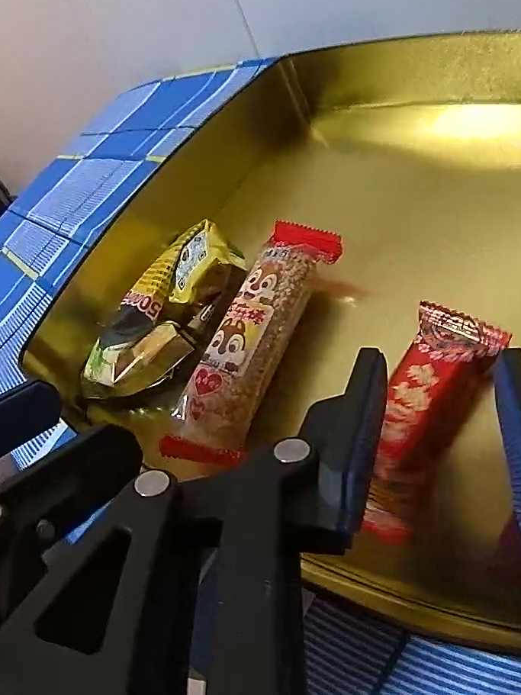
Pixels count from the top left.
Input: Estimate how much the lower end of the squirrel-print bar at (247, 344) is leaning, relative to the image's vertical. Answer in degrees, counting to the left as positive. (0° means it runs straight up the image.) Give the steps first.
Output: Ends: lower (192, 471); upper (311, 219)
Result: 25
